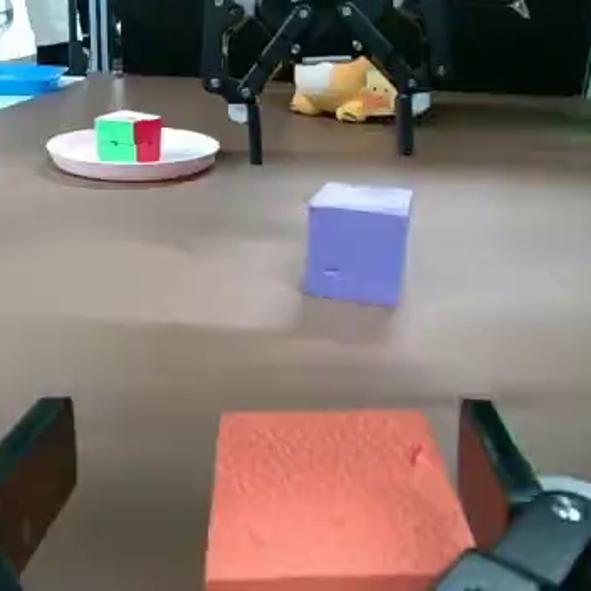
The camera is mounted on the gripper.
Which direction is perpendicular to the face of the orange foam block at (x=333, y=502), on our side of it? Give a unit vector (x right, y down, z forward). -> x=0.04, y=-0.91, z=-0.42
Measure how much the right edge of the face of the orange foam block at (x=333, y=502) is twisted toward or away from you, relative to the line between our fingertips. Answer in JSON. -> {"direction": "away", "degrees": 3}
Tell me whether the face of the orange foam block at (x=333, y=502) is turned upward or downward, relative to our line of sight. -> Up.
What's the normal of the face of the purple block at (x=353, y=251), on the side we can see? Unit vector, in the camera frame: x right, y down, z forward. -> x=-0.20, y=0.44, z=-0.88
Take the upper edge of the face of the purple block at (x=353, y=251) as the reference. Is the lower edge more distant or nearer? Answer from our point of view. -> More distant.
